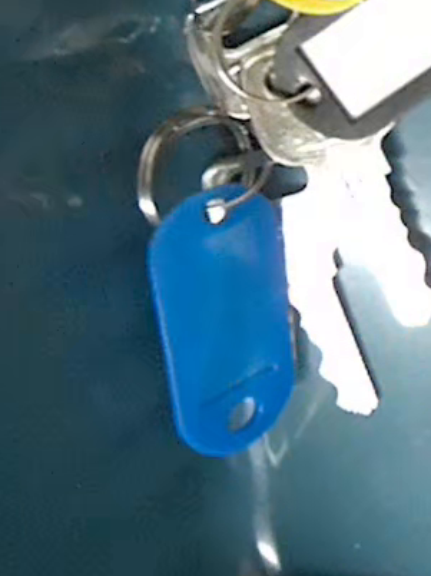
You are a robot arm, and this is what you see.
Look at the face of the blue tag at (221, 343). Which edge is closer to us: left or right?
Left.
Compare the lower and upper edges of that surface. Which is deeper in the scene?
Lower.
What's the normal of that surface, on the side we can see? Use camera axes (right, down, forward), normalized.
x=0.52, y=0.30, z=-0.80
